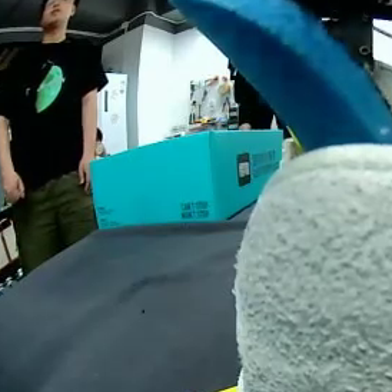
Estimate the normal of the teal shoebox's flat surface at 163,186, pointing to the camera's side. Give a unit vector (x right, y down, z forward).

x=-0.54, y=0.21, z=-0.82

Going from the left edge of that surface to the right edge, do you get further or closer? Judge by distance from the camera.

closer

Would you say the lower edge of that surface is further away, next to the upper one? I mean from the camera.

yep

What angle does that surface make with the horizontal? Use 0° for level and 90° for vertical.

90 degrees

